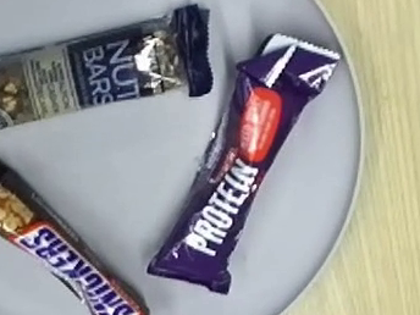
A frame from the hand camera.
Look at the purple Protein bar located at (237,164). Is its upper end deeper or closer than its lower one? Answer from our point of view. closer
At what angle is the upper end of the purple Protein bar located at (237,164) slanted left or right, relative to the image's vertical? 26° right
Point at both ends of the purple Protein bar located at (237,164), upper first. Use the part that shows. (299,35) and (178,287)
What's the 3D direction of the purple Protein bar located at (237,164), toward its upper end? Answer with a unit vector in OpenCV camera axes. x=0.40, y=-0.88, z=-0.24
